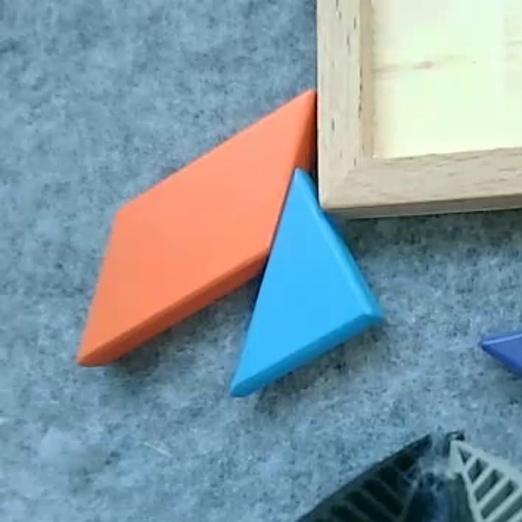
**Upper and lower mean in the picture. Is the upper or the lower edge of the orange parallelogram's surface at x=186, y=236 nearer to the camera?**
lower

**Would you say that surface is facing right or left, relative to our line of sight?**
left

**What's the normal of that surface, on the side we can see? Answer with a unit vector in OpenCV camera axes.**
[-0.46, -0.20, -0.87]

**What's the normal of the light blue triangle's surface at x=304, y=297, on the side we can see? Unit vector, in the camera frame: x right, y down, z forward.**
[-0.46, -0.19, -0.87]

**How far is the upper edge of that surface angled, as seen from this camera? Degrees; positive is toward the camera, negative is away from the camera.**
-9

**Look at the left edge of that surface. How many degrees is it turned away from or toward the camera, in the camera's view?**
24° away

